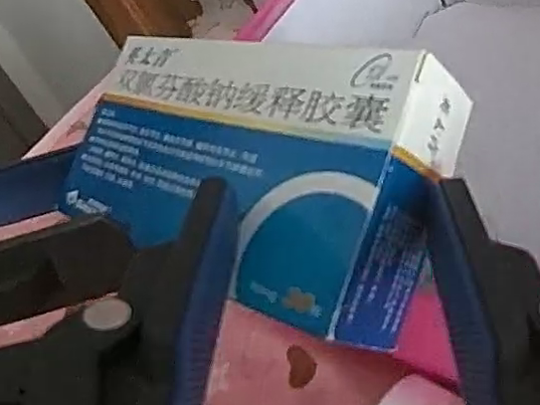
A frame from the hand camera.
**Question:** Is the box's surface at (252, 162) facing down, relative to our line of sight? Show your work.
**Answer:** Normal (right, down, forward): x=-0.63, y=-0.20, z=-0.75
Result: Nope

